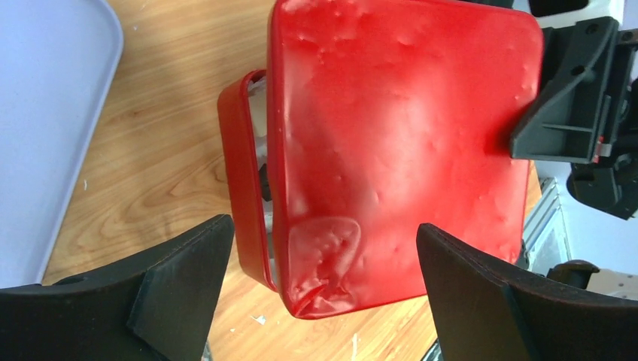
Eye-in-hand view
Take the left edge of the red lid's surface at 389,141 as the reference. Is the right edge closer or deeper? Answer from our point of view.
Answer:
Deeper
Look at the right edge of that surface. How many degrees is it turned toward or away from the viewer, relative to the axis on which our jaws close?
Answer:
21 deg away from the viewer
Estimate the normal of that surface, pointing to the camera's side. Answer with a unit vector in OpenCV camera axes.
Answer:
[0.34, 0.13, -0.93]
